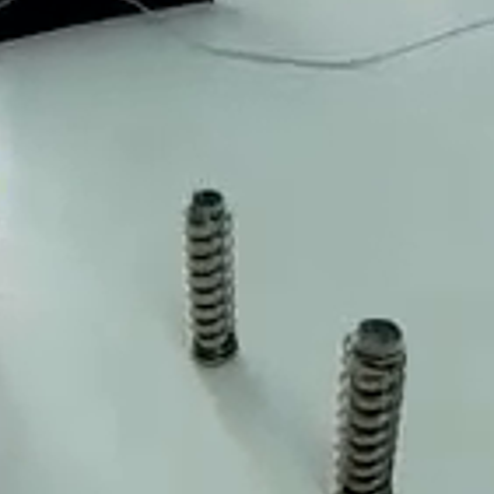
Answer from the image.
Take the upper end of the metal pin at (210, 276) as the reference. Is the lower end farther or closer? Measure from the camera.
farther
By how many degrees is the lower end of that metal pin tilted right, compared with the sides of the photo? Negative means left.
3
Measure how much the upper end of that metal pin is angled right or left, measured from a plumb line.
0 deg
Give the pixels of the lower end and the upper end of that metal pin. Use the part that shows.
(216, 363) and (207, 190)
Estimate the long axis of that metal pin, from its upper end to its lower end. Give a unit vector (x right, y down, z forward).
[0.01, 0.85, 0.53]
